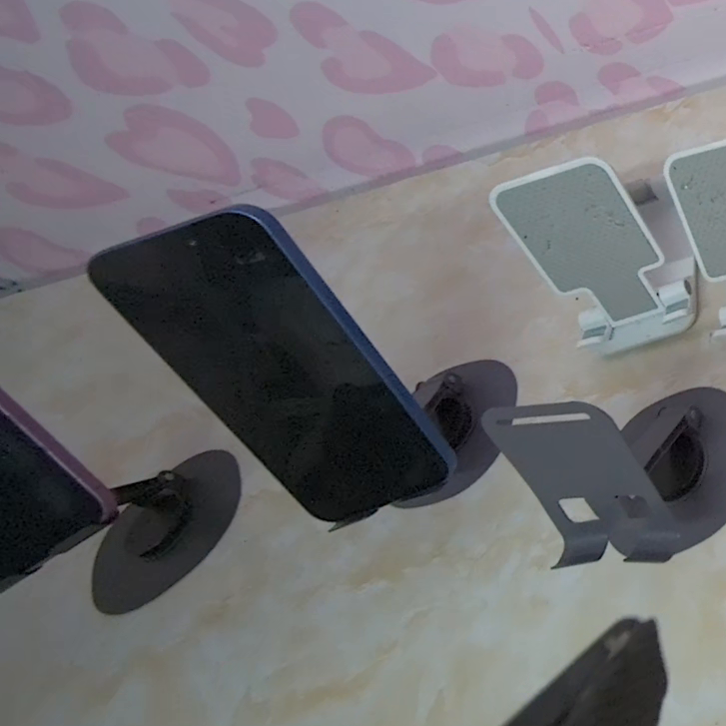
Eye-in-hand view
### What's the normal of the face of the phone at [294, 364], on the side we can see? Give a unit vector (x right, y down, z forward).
x=-0.43, y=0.49, z=-0.75

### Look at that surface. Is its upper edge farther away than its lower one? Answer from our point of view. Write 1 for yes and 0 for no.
0

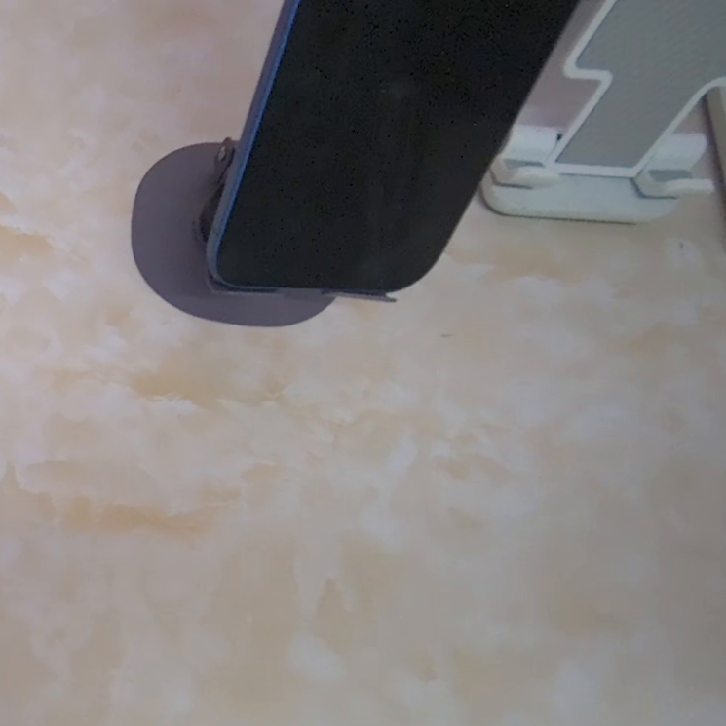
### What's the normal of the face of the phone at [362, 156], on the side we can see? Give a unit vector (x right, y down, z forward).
x=0.42, y=0.48, z=-0.77

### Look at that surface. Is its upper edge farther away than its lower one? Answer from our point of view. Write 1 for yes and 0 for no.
0

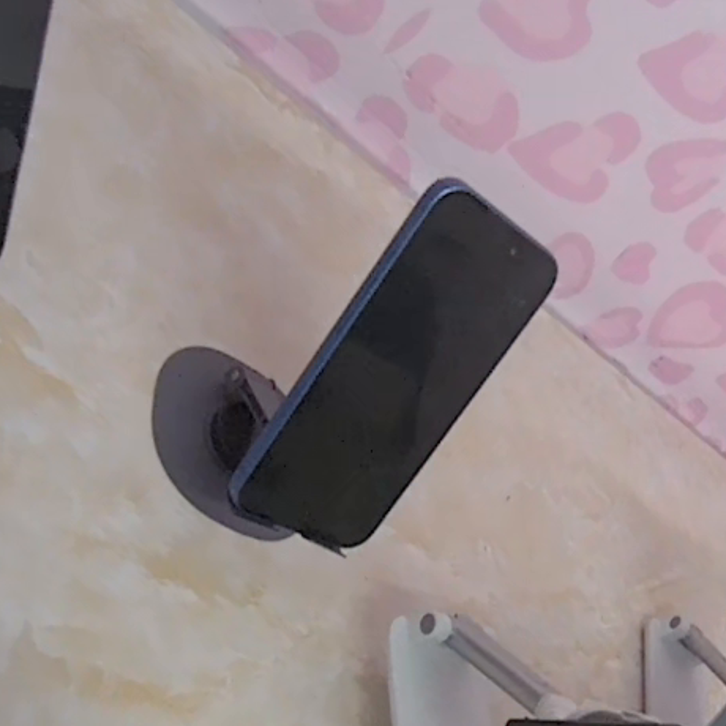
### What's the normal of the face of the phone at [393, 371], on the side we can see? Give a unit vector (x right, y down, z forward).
x=0.38, y=0.52, z=-0.76

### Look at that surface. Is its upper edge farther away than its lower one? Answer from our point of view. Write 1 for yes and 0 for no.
0

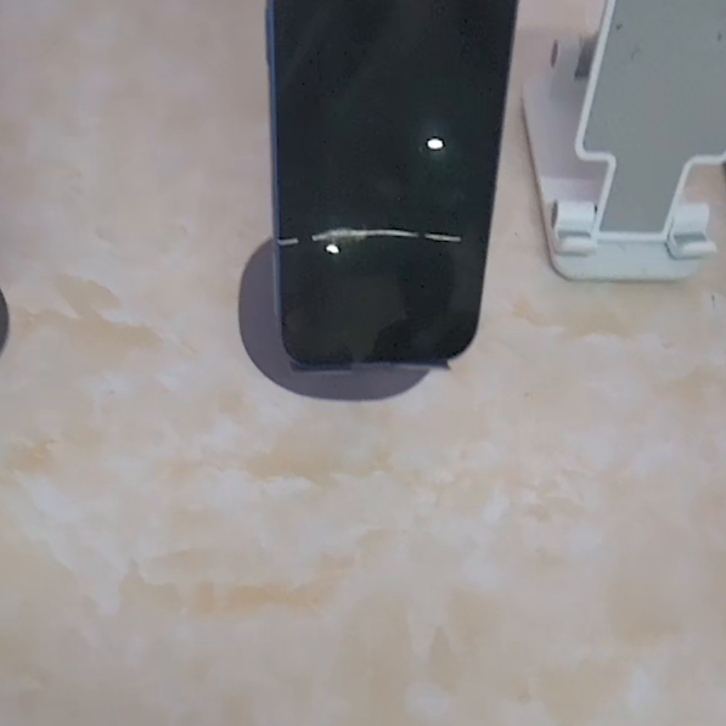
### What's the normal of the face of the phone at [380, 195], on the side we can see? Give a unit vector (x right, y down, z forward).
x=0.19, y=0.35, z=-0.92

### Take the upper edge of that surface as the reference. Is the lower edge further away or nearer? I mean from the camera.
Further away.

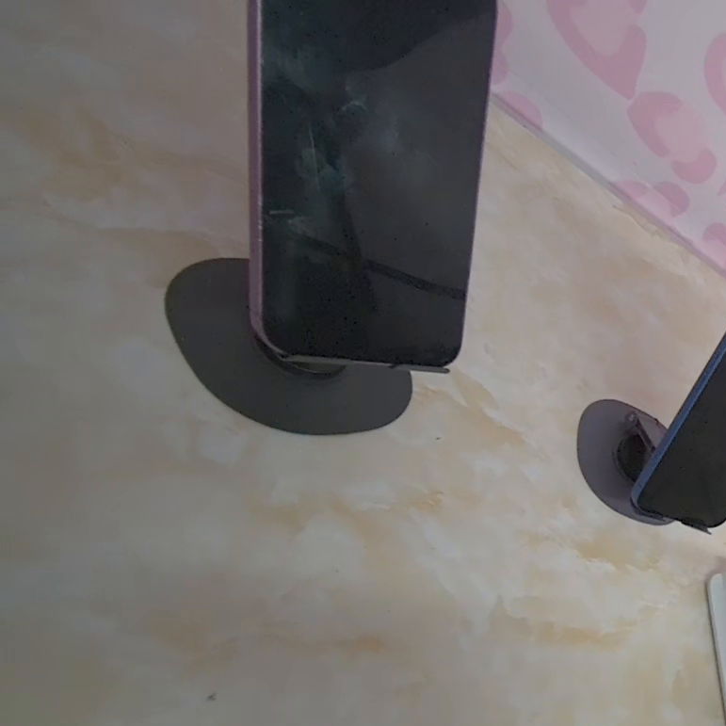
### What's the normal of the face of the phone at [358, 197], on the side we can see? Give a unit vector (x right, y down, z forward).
x=0.36, y=0.33, z=-0.87

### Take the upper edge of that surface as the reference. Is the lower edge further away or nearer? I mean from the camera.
Further away.

